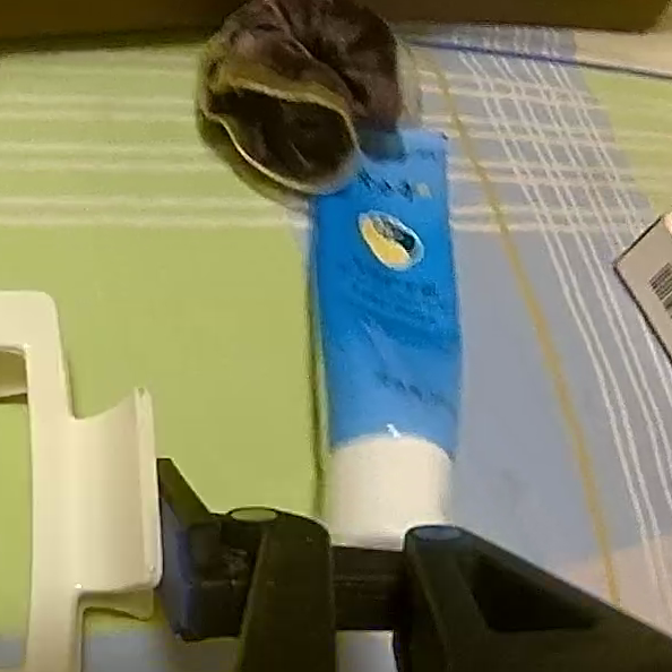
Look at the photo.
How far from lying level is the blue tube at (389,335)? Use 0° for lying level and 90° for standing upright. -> 16 deg.
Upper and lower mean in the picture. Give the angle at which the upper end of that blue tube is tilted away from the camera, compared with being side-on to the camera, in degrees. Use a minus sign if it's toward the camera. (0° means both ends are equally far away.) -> 48
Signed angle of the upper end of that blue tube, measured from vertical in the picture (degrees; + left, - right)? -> 1
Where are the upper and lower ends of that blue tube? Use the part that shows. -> (378,128) and (385,542)
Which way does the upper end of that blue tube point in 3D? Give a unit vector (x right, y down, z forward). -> (0.03, -0.71, 0.71)
